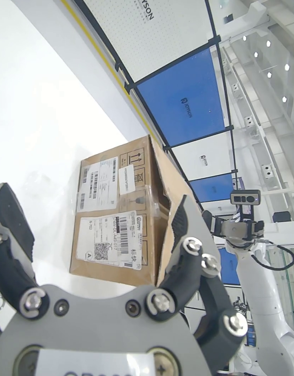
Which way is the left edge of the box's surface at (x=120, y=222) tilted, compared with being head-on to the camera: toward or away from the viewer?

Away

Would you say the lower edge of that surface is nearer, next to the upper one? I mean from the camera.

Yes

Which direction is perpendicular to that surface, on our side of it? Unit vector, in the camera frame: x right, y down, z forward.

[-0.39, -0.29, -0.87]

